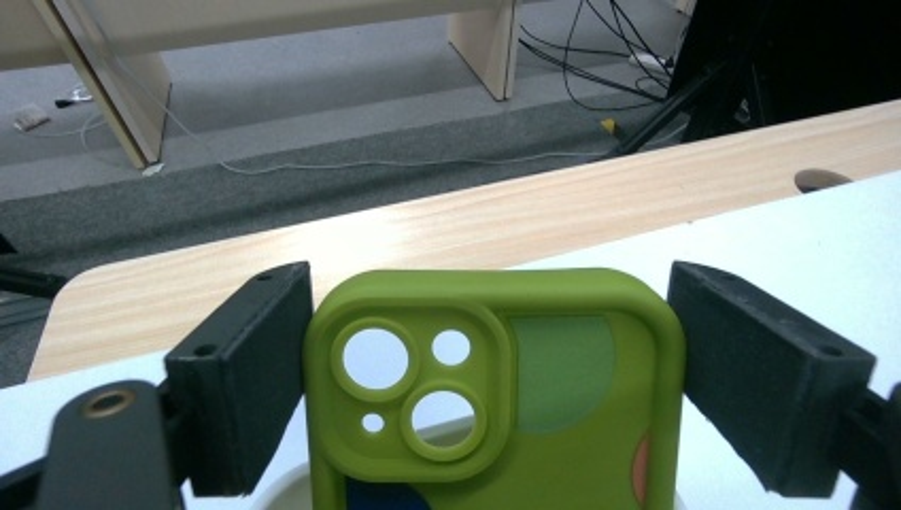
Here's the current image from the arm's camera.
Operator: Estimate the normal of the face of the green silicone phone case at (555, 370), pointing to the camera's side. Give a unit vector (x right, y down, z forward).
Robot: [-0.01, 0.09, -1.00]
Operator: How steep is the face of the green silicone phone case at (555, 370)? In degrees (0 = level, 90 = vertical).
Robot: 49 degrees
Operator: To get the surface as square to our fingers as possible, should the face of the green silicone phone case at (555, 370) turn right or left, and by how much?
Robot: 0 degrees
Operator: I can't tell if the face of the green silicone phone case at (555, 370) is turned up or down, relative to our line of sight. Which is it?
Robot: down
